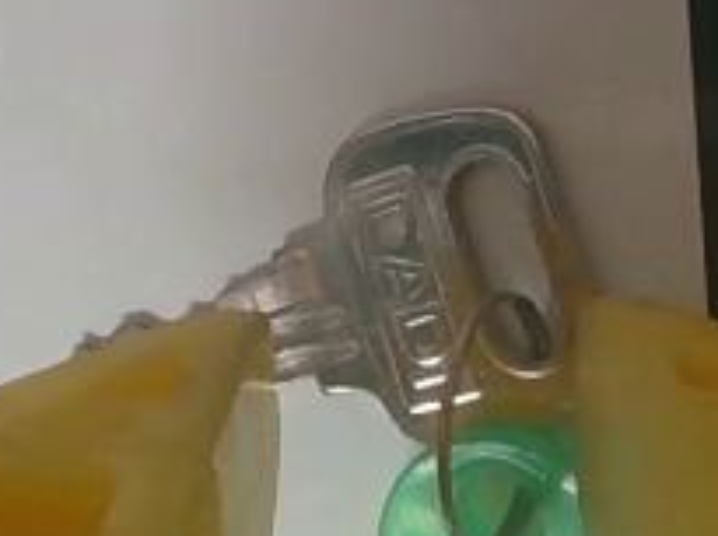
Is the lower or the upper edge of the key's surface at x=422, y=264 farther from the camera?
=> the lower edge
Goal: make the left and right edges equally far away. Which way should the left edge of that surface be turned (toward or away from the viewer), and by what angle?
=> turn it 30° toward the viewer
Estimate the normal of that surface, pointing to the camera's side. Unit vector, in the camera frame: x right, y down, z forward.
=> x=-0.54, y=0.19, z=-0.82
